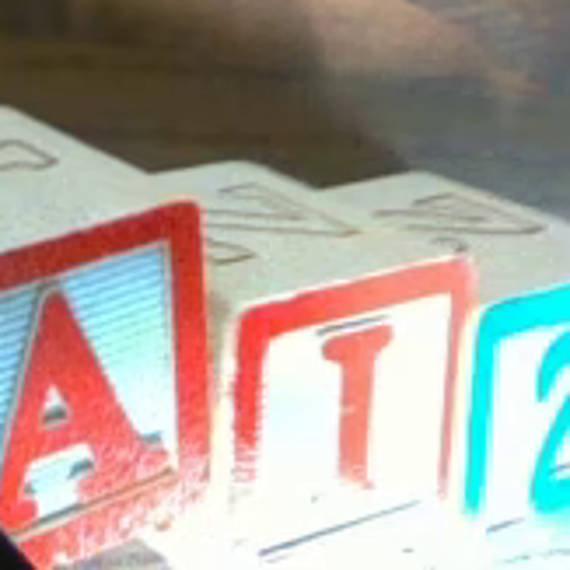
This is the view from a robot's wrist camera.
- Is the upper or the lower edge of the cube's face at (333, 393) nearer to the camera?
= upper
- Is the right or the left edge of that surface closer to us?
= left
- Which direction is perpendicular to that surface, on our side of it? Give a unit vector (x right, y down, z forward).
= x=0.65, y=0.36, z=-0.67
